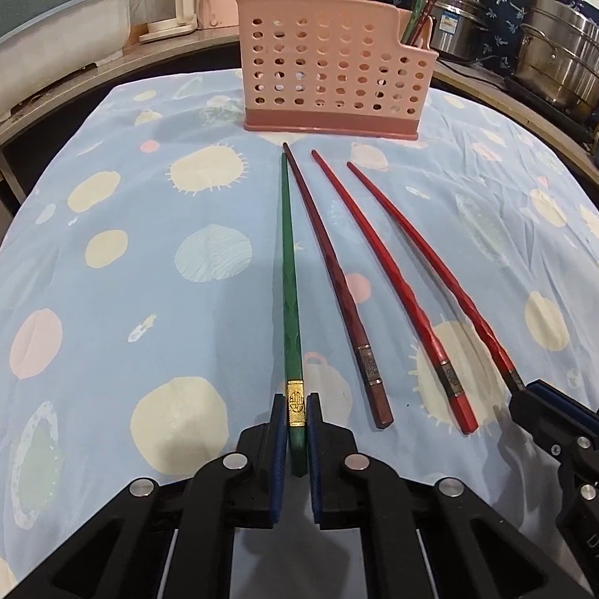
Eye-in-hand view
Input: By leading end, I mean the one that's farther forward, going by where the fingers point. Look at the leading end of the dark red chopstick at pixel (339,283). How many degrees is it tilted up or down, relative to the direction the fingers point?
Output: up by 46°
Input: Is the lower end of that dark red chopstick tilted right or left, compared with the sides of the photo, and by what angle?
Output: right by 20°
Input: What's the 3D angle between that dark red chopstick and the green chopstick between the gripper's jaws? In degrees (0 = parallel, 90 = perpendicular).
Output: 11°
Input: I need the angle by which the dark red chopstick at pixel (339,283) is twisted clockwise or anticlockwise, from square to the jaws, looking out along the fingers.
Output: anticlockwise by 17°
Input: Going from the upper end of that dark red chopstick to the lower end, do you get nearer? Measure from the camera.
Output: yes
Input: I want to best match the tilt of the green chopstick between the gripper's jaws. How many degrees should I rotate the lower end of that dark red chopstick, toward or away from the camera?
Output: turn it toward the camera by 7°
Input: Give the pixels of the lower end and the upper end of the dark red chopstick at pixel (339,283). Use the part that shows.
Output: (386,427) and (284,143)
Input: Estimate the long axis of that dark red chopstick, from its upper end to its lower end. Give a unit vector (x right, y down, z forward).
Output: [0.22, 0.82, -0.53]
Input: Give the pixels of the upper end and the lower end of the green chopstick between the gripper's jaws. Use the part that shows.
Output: (283,153) and (298,477)
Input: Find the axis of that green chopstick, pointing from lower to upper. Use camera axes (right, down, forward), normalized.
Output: [-0.05, -0.79, 0.61]
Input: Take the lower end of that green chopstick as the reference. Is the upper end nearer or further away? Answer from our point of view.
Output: further away
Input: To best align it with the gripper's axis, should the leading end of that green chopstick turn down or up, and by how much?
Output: turn it down by 41°
